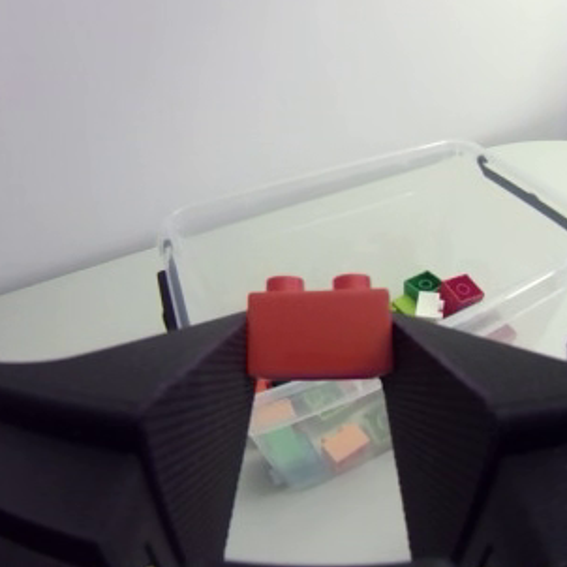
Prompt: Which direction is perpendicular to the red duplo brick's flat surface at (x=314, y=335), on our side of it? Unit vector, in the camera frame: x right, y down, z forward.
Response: [-0.10, -0.12, -0.99]

